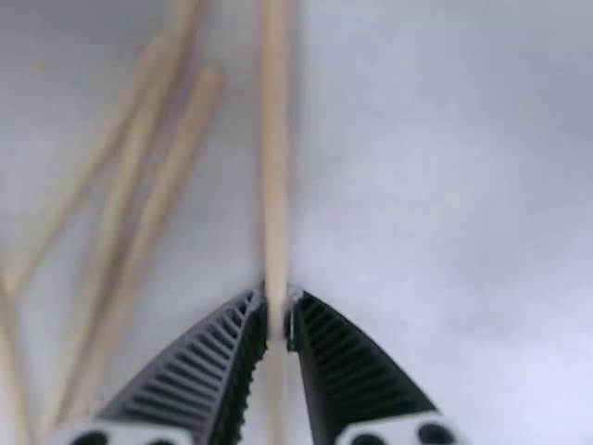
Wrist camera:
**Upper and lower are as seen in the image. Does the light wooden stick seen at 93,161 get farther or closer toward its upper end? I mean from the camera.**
closer

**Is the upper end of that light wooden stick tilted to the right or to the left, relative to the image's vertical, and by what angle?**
31 degrees right

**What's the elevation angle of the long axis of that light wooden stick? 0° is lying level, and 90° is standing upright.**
1 degree

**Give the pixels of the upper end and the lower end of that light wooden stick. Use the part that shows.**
169,35 and 11,296

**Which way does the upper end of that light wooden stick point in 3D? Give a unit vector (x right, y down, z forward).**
x=0.62, y=-0.73, z=-0.30

